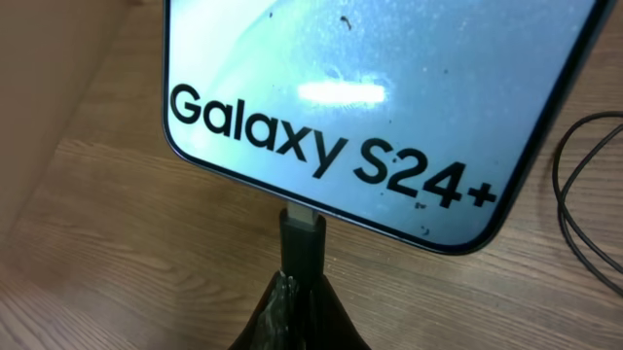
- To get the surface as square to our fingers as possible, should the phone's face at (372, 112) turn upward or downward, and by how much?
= Turn it 3 degrees down.
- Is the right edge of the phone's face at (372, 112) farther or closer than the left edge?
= Closer.
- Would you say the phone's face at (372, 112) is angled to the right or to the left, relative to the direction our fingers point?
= Left.
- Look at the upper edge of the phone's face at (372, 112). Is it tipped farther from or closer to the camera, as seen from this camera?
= Closer.
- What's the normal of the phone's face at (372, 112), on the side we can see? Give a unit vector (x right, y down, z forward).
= (-0.33, 0.35, -0.88)
